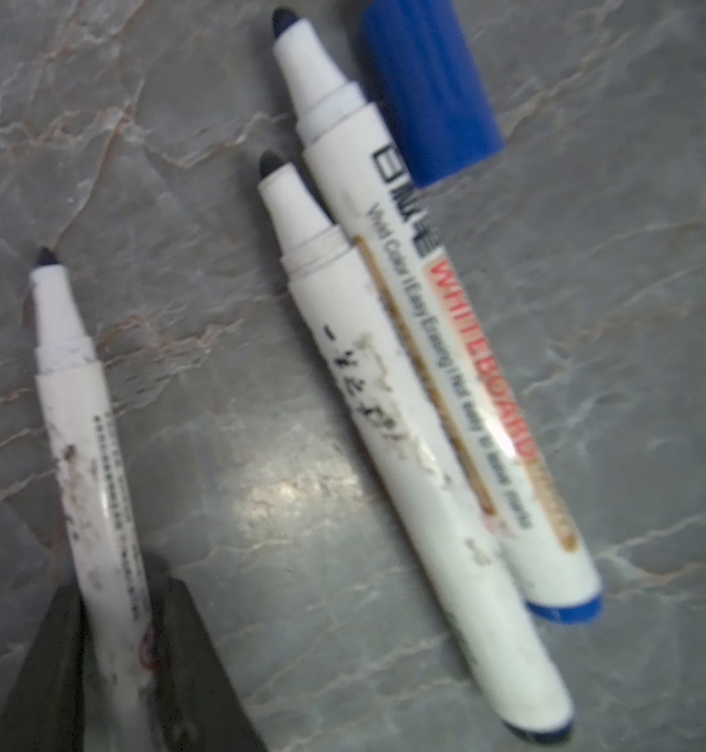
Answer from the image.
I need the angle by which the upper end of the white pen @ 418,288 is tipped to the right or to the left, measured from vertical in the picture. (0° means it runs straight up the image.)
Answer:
Left by 27 degrees
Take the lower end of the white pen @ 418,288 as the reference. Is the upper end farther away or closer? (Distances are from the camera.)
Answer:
Closer
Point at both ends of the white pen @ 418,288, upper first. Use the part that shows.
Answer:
278,9 and 584,622
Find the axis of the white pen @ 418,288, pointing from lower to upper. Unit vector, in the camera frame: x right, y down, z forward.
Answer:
x=-0.41, y=-0.87, z=-0.27
